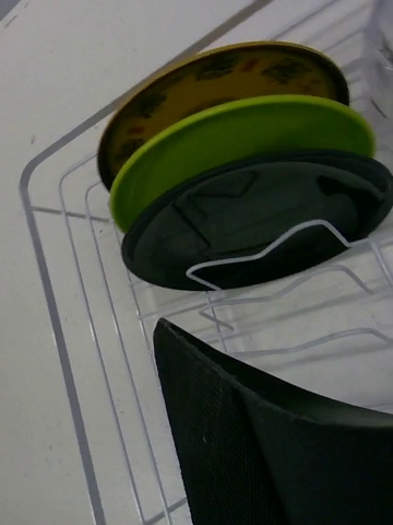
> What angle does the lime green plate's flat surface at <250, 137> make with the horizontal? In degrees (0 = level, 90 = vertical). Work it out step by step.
Normal (right, down, forward): x=0.23, y=0.73, z=-0.64
Up: x=-0.38, y=-0.08, z=-0.92
Result: 64°
